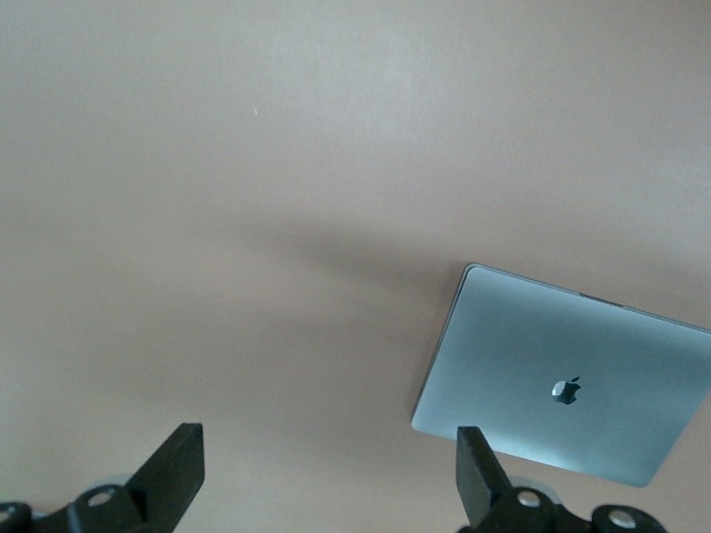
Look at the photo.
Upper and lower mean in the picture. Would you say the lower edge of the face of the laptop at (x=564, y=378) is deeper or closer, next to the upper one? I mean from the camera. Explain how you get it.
Normal (right, down, forward): x=-0.05, y=0.25, z=-0.97
Result: deeper
